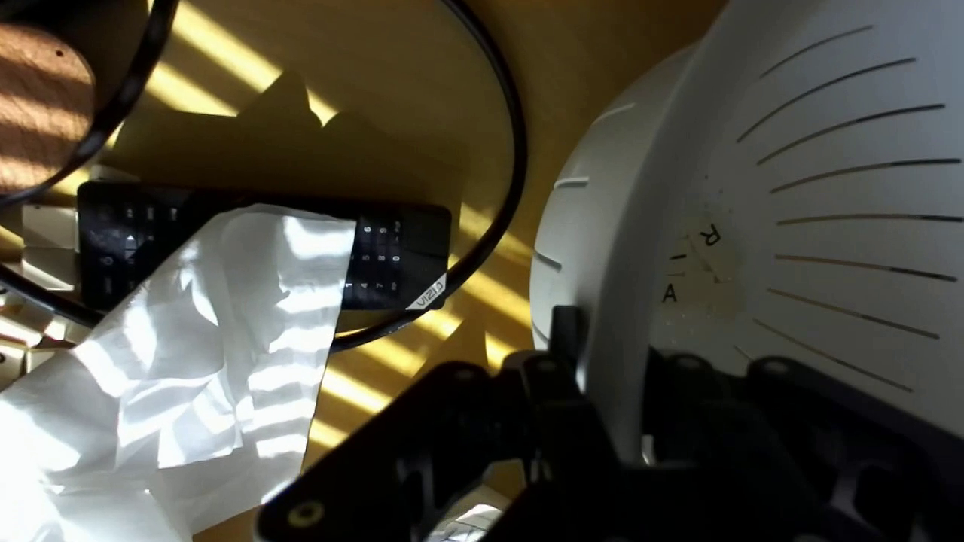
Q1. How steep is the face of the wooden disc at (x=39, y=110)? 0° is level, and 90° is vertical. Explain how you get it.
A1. Normal (right, down, forward): x=0.49, y=0.42, z=-0.76
Up: x=0.34, y=0.21, z=-0.92
Result: 17°

